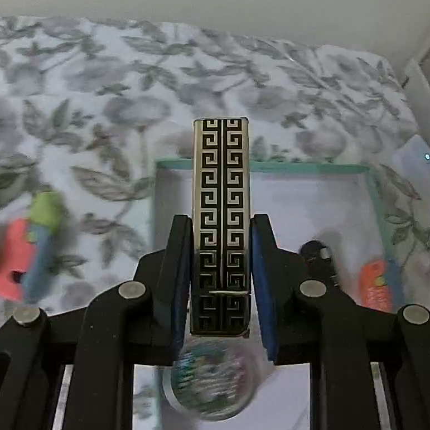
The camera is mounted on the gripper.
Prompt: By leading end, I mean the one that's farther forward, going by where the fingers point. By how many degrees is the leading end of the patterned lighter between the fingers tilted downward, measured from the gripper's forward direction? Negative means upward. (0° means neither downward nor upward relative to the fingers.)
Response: -54

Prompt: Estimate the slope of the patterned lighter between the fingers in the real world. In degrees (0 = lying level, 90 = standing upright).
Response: 14 degrees

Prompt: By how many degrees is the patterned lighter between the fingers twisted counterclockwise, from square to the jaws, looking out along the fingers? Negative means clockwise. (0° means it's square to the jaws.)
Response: -1

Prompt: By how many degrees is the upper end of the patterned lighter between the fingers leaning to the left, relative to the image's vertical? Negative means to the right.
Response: 0

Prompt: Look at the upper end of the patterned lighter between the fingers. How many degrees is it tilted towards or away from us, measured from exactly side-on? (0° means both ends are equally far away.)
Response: 6 degrees away from us

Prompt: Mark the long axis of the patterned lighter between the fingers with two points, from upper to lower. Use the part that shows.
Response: x=222, y=117 and x=220, y=338

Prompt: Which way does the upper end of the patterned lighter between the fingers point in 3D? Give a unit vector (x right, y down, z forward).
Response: (0.01, -0.99, 0.14)

